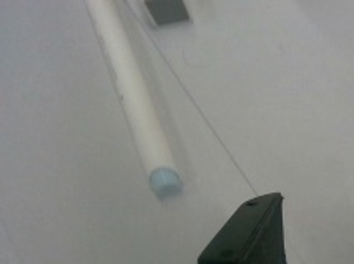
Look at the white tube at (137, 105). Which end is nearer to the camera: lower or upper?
Lower
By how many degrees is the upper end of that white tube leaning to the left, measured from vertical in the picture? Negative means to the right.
19
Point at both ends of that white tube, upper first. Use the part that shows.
(100, 0) and (168, 194)
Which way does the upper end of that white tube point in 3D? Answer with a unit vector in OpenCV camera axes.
[-0.25, -0.78, 0.58]
